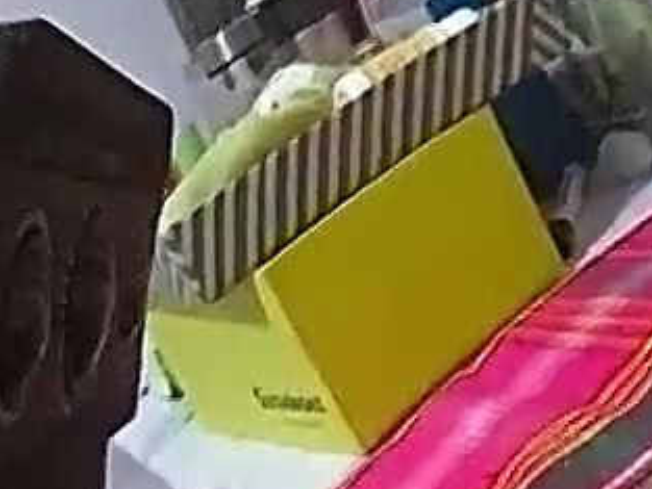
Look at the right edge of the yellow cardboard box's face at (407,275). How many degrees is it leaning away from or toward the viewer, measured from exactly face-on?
away by 25°
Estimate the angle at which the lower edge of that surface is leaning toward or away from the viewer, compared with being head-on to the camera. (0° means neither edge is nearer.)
toward by 2°
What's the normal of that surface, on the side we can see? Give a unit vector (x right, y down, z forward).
x=0.37, y=-0.06, z=-0.93
